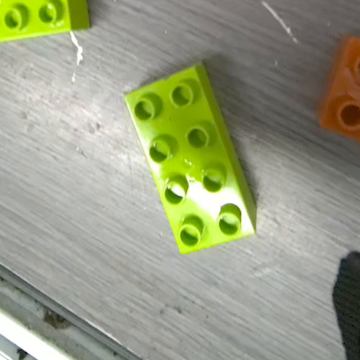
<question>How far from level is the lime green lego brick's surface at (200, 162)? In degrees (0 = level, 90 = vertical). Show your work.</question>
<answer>Normal (right, down, forward): x=-0.17, y=0.39, z=-0.91
Up: x=-0.23, y=0.37, z=-0.90
Result: 3 deg</answer>
